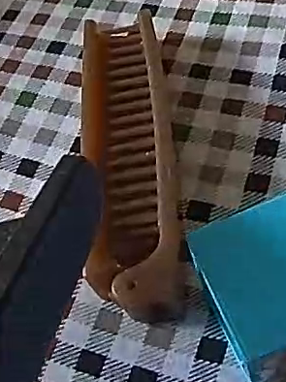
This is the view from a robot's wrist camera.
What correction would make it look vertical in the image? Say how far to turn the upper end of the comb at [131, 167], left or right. Turn it right by 5 deg
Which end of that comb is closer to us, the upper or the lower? Lower
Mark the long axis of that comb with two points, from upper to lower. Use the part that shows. [120, 12] and [148, 321]
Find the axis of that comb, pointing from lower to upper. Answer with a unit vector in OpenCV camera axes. [-0.08, -0.84, 0.53]
